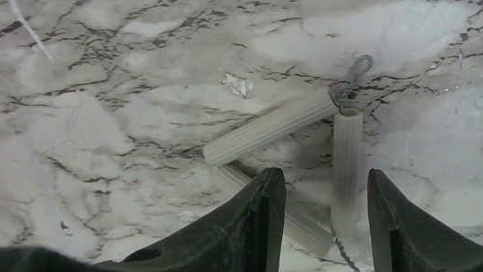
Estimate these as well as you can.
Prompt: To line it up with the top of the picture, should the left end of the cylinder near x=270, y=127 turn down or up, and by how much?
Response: Turn it up by 27 deg

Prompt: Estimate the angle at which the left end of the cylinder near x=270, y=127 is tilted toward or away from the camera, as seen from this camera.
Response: Away by 18 deg

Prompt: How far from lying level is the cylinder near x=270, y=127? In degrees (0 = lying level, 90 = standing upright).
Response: 5 deg

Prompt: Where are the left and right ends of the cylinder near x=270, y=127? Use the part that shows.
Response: x=205, y=160 and x=331, y=96

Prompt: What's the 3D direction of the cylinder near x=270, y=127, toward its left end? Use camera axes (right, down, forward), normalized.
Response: (-0.83, 0.43, 0.37)

